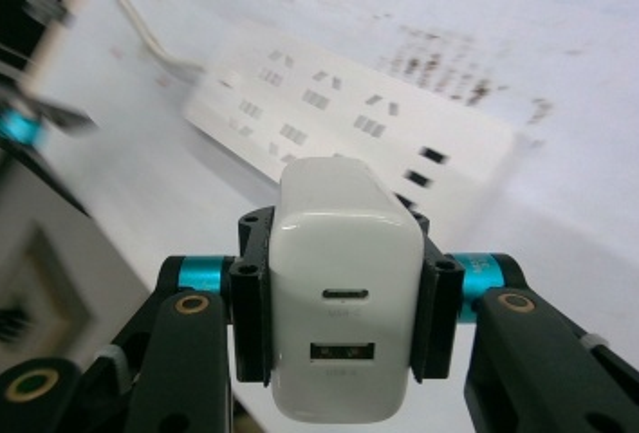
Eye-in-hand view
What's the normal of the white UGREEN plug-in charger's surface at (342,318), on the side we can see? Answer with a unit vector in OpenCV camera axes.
[0.06, 0.30, -0.95]
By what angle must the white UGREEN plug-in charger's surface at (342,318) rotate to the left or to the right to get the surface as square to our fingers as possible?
Turn it right by 1 degree
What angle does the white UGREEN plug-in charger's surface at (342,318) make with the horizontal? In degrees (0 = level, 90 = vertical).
41 degrees
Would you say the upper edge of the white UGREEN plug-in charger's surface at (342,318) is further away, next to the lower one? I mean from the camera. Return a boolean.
False
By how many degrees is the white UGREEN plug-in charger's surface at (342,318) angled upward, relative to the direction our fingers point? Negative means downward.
1
